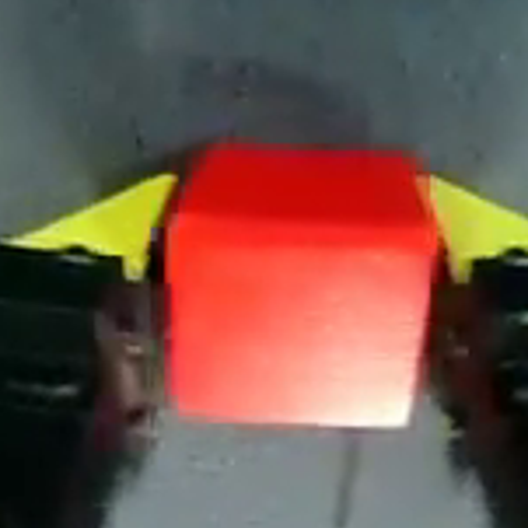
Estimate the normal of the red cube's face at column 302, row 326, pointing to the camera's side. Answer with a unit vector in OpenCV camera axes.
(-0.06, 0.47, -0.88)
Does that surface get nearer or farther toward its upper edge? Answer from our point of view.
Nearer
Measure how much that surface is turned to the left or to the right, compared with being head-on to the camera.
1° to the left
